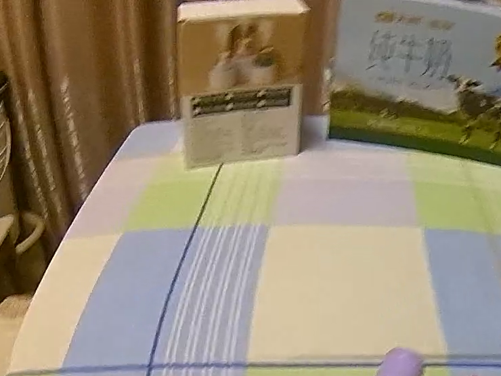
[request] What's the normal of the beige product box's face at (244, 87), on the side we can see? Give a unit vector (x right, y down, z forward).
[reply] [0.14, 0.48, -0.87]
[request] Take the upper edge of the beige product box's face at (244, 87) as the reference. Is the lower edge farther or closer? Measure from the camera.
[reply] farther
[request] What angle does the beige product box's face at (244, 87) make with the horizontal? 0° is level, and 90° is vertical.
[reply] 90°
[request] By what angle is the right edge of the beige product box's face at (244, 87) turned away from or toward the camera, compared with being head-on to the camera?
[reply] 7° away from the camera
